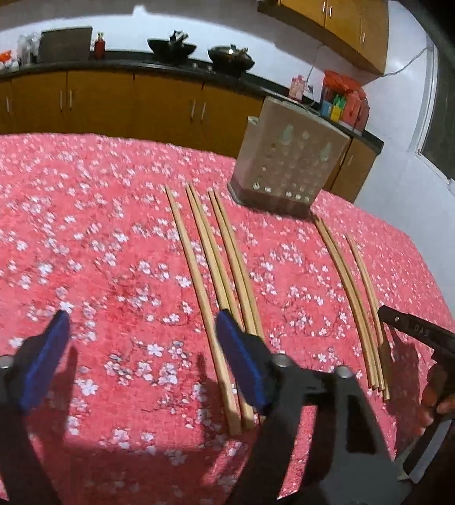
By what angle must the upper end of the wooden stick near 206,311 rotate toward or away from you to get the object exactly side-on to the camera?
turn it 35° toward me
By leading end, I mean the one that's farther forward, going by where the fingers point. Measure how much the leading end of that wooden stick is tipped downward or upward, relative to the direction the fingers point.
32° up
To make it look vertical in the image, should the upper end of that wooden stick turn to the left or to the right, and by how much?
turn it 15° right
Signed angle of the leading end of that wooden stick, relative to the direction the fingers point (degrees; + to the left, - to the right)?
7
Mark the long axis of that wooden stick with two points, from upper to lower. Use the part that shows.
167,186 and 235,436
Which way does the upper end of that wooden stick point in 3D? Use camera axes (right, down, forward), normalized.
x=-0.33, y=-0.73, z=0.60
